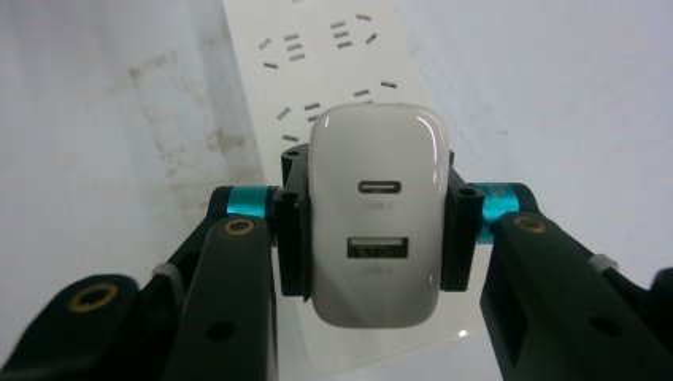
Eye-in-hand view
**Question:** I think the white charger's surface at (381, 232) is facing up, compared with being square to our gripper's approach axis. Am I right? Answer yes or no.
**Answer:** Yes.

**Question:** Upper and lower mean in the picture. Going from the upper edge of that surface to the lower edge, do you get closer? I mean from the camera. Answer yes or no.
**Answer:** No.

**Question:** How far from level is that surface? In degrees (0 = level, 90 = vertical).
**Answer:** 22°.

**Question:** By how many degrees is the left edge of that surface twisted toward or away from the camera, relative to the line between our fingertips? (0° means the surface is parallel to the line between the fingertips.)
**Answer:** 3° away from the camera.

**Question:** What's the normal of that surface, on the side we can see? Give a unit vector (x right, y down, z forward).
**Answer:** [-0.04, 0.12, -0.99]

